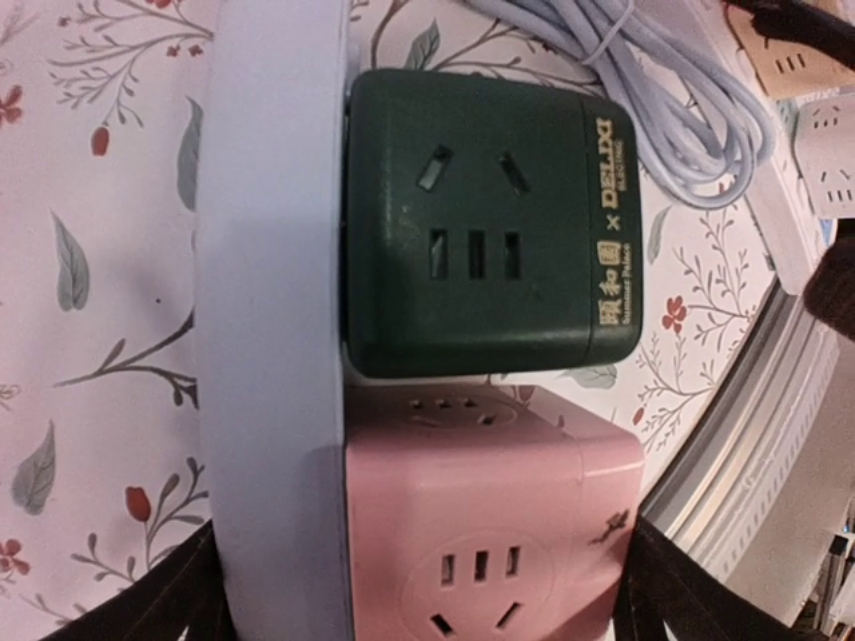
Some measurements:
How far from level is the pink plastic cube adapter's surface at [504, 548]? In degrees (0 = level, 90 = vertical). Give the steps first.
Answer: Normal (right, down, forward): x=0.16, y=0.03, z=-0.99
Up: x=0.41, y=0.07, z=-0.91
Result: 15 degrees
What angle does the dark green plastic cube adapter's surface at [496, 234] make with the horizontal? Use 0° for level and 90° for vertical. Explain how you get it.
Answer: Normal (right, down, forward): x=0.13, y=0.08, z=-0.99
Up: x=0.41, y=0.07, z=-0.91
Result: 16 degrees
